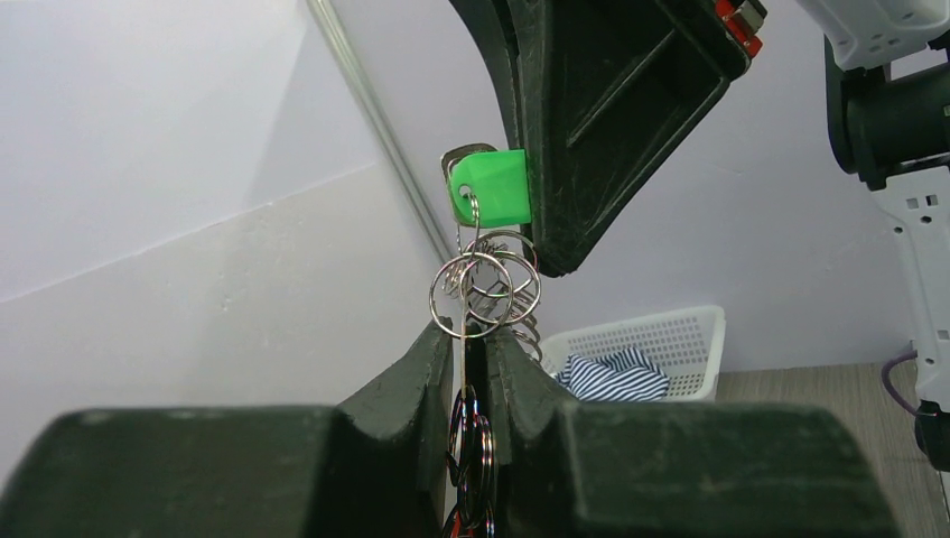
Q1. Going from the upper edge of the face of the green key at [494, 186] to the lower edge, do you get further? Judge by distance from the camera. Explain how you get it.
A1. Normal (right, down, forward): x=0.36, y=-0.13, z=-0.93
Result: no

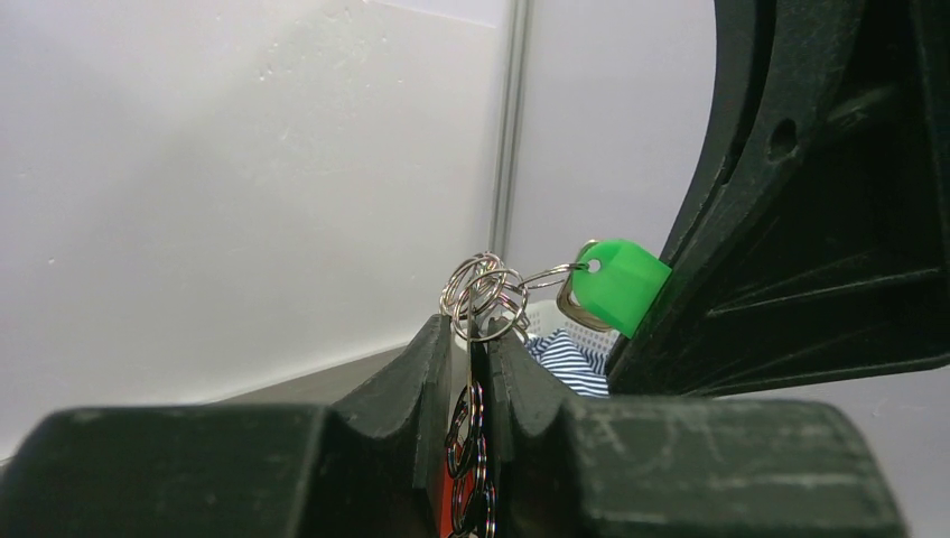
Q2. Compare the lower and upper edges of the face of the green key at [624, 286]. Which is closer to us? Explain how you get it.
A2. Normal (right, down, forward): x=0.05, y=0.23, z=-0.97
Result: upper

